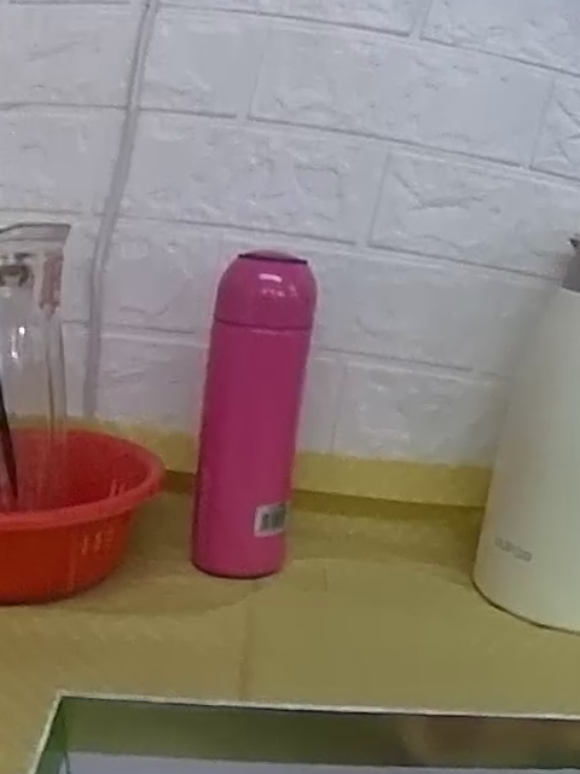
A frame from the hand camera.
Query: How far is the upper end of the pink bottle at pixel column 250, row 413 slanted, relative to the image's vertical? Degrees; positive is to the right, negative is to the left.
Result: 7
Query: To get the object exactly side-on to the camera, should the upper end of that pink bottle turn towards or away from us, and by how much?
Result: Turn it away from us by 11 deg.
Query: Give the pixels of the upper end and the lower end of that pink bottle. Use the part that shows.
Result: column 274, row 252 and column 235, row 577
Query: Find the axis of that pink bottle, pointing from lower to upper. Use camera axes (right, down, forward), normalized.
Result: (0.12, -0.98, -0.15)
